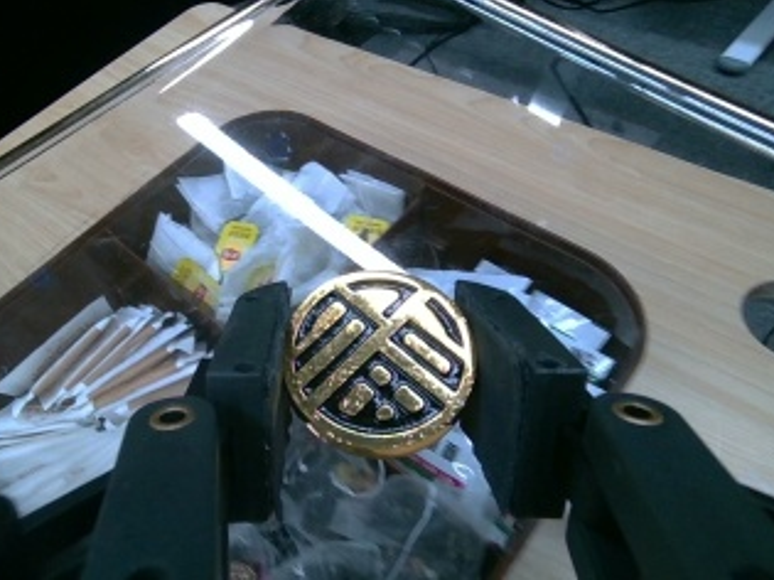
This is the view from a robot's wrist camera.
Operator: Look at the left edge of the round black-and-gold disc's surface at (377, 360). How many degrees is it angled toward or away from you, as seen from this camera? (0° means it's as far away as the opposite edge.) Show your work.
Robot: Normal (right, down, forward): (0.00, -0.39, -0.92)
Result: Away from me by 1 deg.
